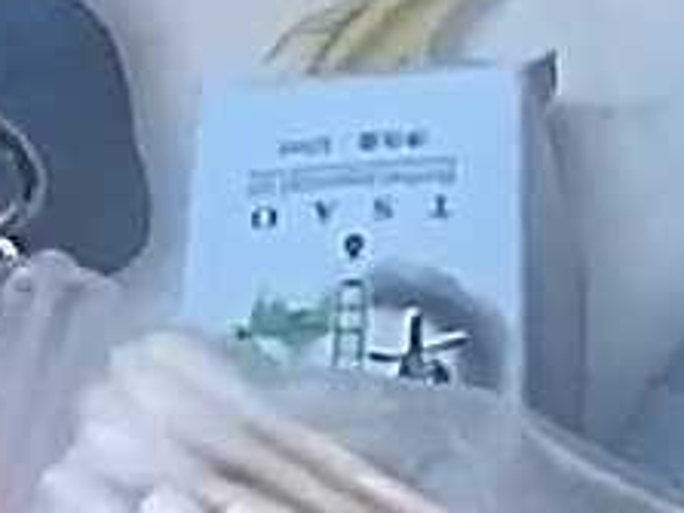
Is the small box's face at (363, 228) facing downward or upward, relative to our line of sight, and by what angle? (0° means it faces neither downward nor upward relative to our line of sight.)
33° up
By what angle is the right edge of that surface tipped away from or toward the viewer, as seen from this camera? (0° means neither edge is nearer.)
12° toward
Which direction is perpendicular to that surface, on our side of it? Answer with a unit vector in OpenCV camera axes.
(-0.18, -0.53, -0.83)
